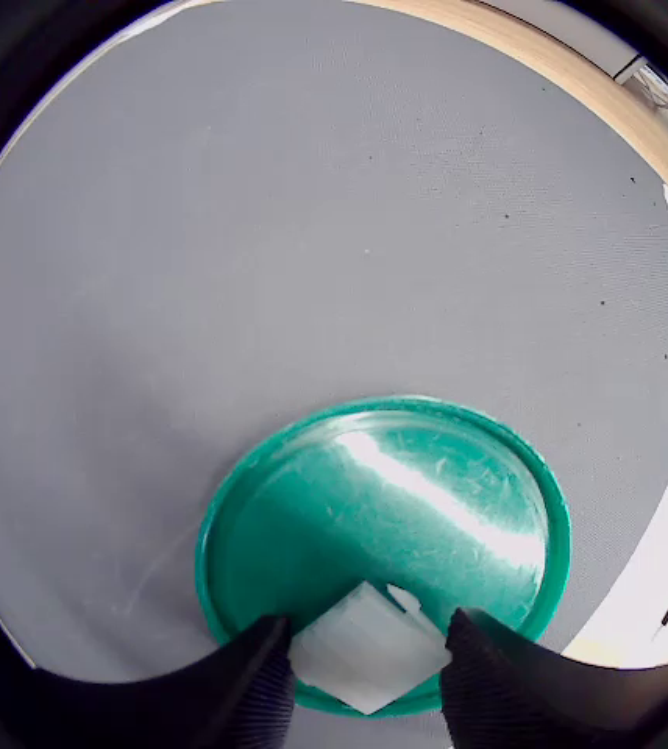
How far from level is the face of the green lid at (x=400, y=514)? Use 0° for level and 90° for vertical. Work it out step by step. Normal (right, down, forward): (0.03, -0.10, -0.99)
Up: (0.03, -0.10, -0.99)
Result: 1 degree.
